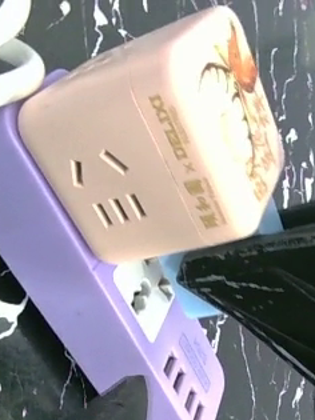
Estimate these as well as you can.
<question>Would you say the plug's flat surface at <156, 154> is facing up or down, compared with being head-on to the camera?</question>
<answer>Down.</answer>
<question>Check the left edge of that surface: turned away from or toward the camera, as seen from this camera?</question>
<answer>Away.</answer>
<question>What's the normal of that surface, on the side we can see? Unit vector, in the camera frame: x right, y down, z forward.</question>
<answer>x=-0.40, y=0.48, z=-0.78</answer>
